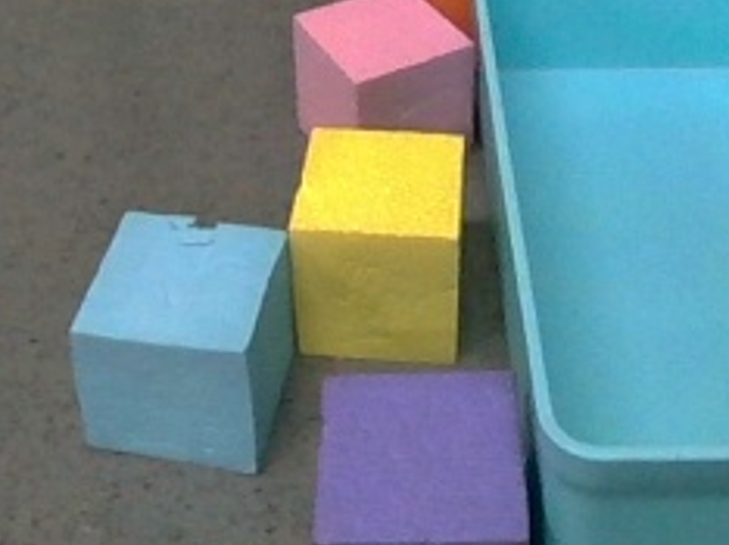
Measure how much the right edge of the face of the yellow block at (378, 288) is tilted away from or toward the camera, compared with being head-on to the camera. toward the camera by 9 degrees
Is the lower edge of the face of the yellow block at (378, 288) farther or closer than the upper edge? farther
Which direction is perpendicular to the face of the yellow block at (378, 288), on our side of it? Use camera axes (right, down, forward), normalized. [-0.12, 0.69, -0.71]
